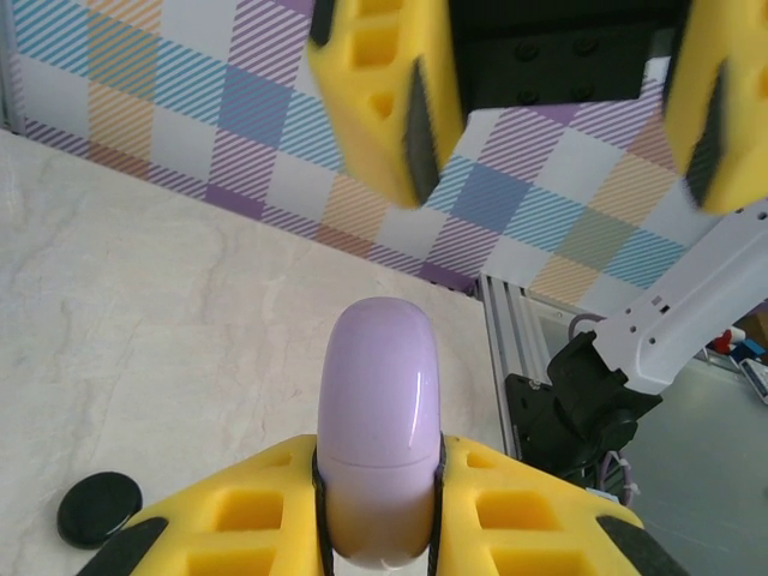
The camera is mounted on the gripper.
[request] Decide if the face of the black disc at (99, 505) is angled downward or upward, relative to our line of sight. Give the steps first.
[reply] Normal (right, down, forward): [0.35, -0.72, -0.60]
Result: upward
